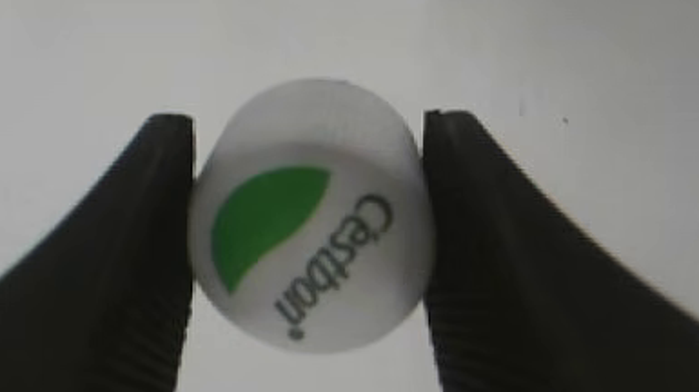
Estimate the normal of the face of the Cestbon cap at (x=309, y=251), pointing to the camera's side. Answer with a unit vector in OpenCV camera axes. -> (-0.02, 0.55, -0.83)
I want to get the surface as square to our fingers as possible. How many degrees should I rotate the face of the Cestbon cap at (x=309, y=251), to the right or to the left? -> turn it 4° to the right
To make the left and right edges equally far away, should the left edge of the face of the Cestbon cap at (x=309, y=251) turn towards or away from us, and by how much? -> turn it 4° towards us
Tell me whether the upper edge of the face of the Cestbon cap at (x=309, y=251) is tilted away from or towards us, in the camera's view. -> towards us
